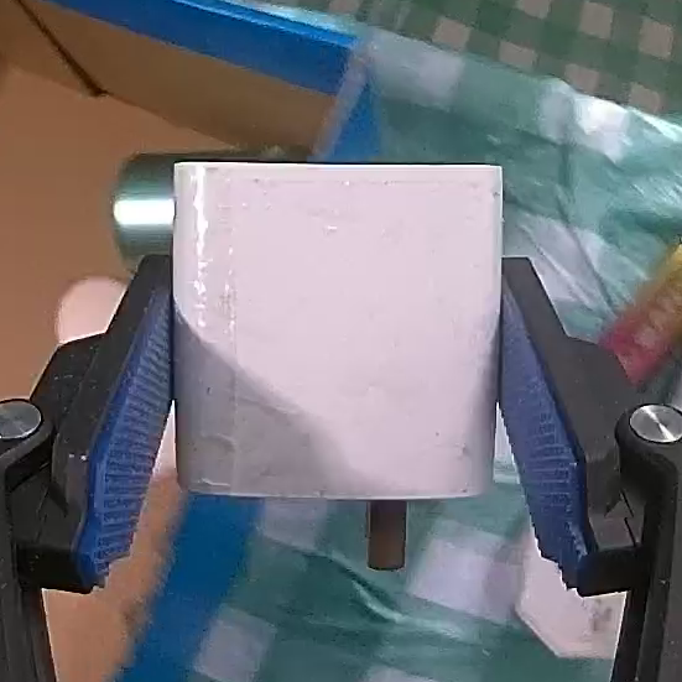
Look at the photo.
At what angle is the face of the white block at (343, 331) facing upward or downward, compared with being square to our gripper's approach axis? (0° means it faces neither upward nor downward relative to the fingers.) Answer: 23 degrees up
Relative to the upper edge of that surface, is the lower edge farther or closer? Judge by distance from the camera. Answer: farther
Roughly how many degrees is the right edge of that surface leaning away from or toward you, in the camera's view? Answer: 1 degree away
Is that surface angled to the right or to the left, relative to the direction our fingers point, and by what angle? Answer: 0 degrees
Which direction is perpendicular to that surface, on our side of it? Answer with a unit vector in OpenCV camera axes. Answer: (0.01, 0.19, -0.98)
